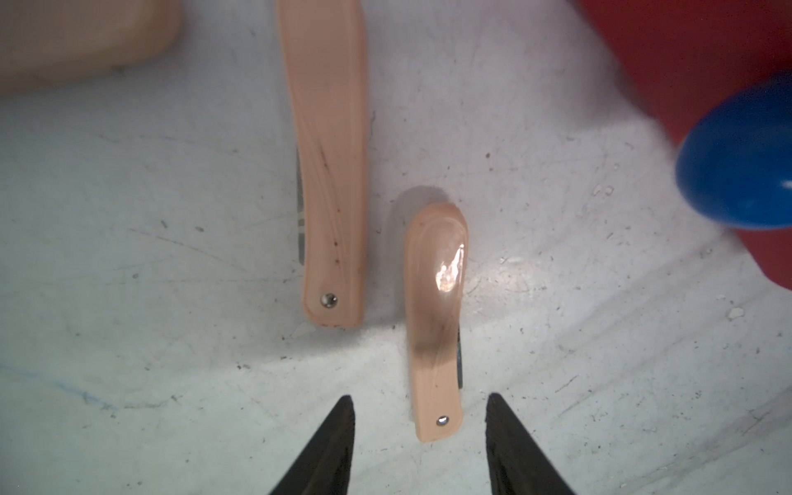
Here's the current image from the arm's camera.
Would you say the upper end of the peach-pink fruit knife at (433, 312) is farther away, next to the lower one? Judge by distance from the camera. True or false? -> false
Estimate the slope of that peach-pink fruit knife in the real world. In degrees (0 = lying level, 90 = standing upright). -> 1 degree
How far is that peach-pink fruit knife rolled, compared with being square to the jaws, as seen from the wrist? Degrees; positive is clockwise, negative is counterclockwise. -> -3
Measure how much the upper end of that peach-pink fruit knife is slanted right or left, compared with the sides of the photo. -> 2 degrees left
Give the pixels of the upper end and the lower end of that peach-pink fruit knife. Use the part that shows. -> (430, 202) and (437, 443)
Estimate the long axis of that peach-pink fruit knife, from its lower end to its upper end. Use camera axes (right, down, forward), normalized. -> (-0.07, -0.93, -0.37)
